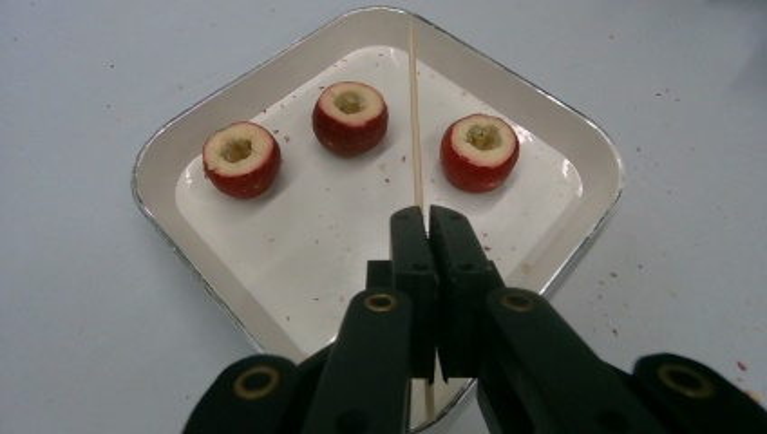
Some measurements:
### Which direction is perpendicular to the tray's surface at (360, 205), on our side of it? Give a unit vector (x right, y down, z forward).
(0.01, -0.47, -0.88)

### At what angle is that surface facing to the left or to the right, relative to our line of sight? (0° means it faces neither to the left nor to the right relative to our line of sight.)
Left by 3 degrees.

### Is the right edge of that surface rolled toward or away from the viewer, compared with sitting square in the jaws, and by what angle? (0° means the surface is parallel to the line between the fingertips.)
0 degrees.

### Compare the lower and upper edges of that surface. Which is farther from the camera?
Upper.

